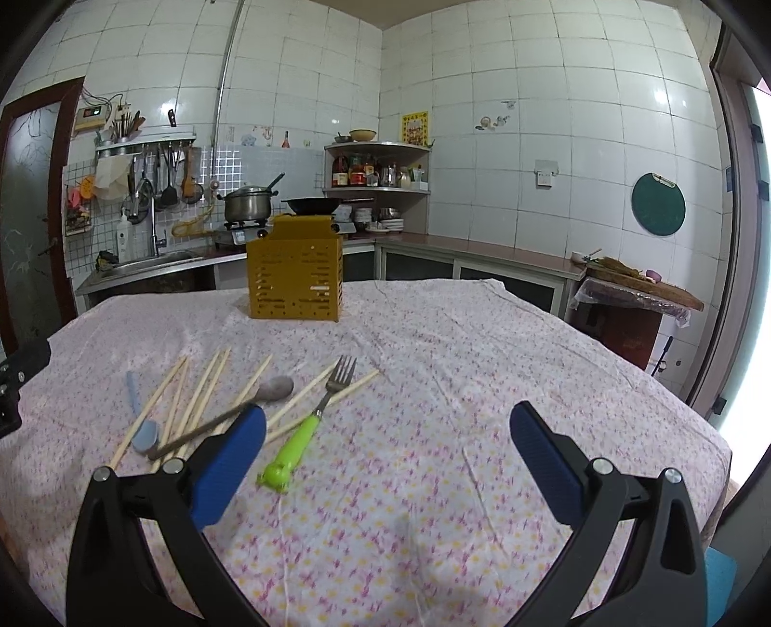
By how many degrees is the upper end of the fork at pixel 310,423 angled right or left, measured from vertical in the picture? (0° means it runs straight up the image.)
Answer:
right by 33 deg
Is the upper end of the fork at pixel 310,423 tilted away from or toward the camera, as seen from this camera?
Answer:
away
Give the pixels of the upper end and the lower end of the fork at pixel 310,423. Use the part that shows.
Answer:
353,357 and 268,488
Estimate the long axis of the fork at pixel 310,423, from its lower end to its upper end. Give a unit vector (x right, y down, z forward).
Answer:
(0.17, -0.26, 0.95)
